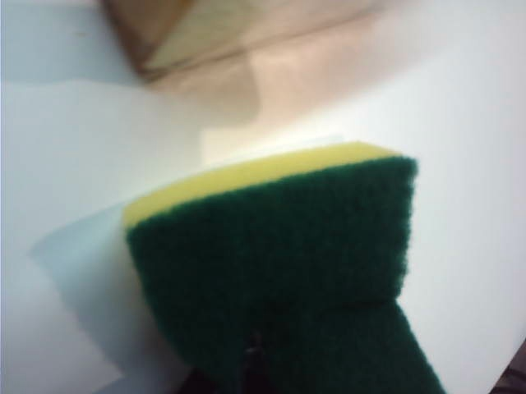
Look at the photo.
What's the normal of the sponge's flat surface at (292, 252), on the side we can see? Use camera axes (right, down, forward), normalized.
[0.34, 0.11, -0.93]

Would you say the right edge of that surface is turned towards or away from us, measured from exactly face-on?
away from us

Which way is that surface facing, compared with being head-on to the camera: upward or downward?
downward

